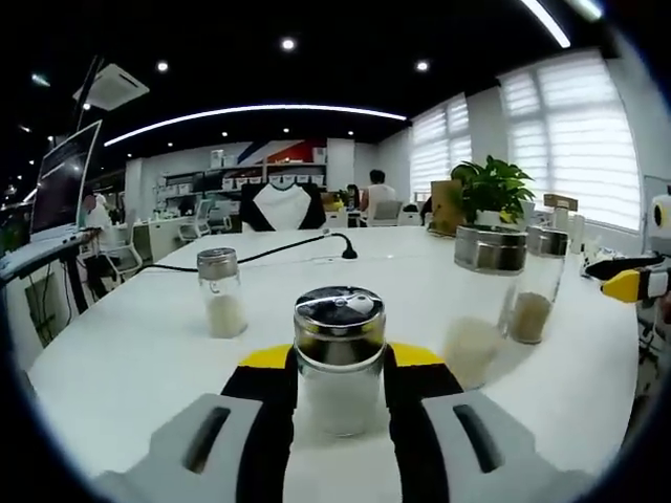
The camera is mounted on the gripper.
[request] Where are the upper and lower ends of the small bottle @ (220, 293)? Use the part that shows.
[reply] (214, 249) and (230, 337)
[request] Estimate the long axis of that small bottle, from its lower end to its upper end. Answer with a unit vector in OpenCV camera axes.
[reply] (-0.01, -0.98, -0.20)
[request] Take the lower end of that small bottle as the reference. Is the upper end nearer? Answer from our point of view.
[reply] yes
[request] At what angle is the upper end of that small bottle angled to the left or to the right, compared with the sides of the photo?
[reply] 10 degrees left
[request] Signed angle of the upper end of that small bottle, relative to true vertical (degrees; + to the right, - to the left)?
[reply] 0
